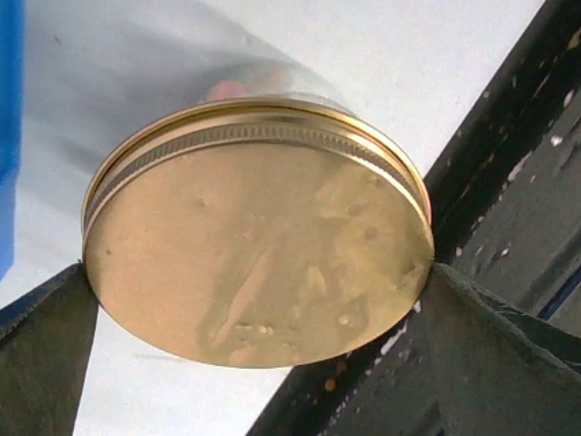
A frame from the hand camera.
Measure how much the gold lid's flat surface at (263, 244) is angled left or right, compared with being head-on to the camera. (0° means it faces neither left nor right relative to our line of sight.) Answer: 0 deg
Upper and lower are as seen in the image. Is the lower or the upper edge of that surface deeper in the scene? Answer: Lower
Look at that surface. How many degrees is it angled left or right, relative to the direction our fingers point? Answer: 0 deg
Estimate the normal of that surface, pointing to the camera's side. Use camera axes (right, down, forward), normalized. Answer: x=0.04, y=0.61, z=-0.79
